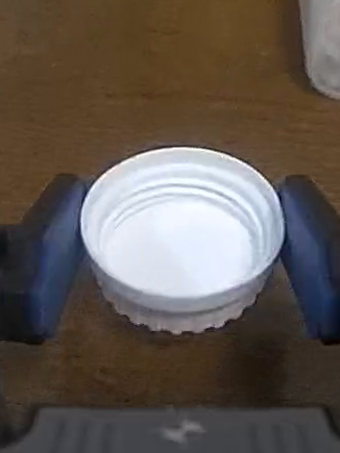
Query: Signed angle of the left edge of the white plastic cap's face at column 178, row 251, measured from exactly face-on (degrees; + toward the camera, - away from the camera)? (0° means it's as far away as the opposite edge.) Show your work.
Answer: Normal (right, down, forward): [0.00, -0.62, -0.78]
Result: 1
